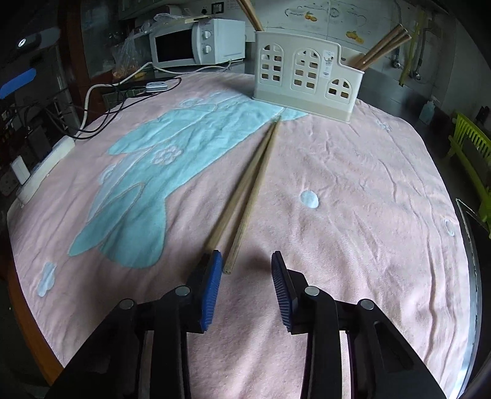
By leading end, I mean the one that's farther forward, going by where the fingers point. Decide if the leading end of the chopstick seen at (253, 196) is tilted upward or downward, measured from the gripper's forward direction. Up.
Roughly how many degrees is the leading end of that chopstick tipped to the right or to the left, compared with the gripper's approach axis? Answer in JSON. {"direction": "right", "degrees": 20}
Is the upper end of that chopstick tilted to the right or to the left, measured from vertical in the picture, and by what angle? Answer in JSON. {"direction": "right", "degrees": 19}
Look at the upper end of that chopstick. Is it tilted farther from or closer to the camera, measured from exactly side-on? Farther.
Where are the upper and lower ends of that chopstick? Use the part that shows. (279, 119) and (226, 273)
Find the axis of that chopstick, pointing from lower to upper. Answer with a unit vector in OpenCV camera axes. x=0.27, y=-0.73, z=0.62
